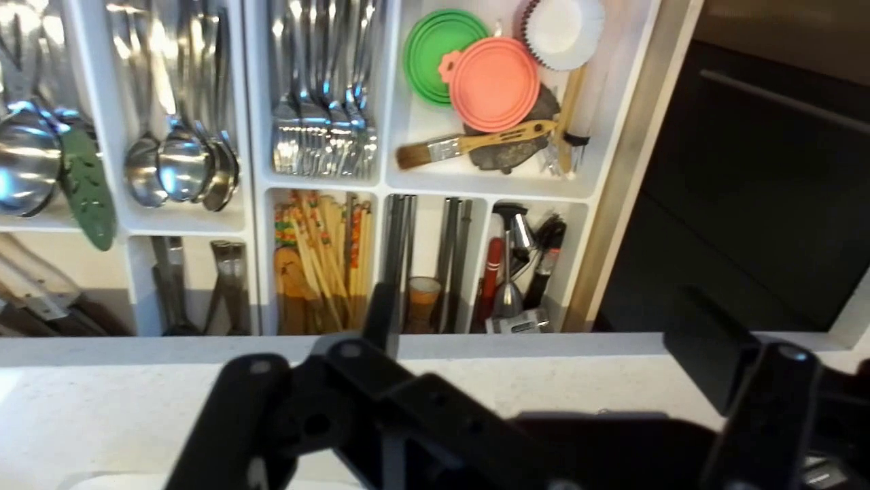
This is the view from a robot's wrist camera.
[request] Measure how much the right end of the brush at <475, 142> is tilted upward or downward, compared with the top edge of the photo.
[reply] up by 12°
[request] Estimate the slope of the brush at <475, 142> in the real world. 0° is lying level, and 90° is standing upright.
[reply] 4°
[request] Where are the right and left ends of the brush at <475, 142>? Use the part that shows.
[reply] <556, 125> and <397, 159>
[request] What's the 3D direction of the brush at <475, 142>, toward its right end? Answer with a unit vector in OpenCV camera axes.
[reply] x=0.98, y=-0.21, z=-0.02
